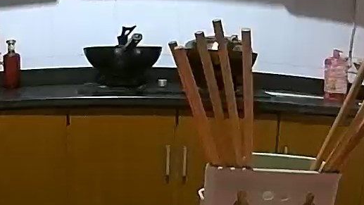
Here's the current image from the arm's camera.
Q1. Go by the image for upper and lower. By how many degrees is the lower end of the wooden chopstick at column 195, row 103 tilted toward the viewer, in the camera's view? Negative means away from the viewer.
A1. -30

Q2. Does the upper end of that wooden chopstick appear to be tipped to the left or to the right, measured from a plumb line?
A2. Left.

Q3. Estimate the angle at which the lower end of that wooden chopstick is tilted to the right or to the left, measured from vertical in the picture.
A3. 18° right.

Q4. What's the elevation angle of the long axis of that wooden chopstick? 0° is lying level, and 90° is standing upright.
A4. 58°.

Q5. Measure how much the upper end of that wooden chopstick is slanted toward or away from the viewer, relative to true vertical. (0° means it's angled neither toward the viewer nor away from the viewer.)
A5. 27° toward.

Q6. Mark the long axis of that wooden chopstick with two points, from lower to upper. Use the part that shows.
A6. column 215, row 166 and column 174, row 41

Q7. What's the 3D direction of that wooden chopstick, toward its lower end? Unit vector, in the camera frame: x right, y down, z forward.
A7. x=0.28, y=0.83, z=0.48

